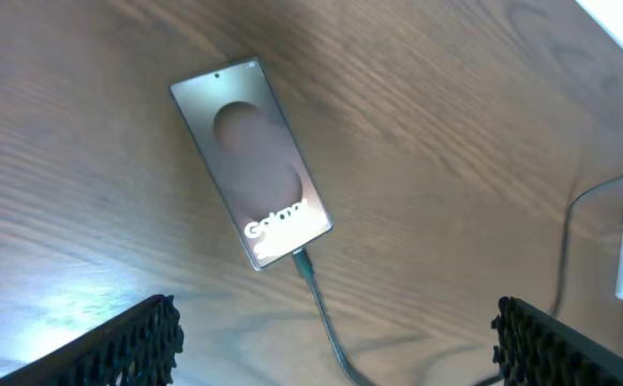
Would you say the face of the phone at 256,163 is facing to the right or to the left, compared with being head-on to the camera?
To the right.
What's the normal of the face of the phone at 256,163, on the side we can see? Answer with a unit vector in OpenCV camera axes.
[0.34, -0.02, -0.94]
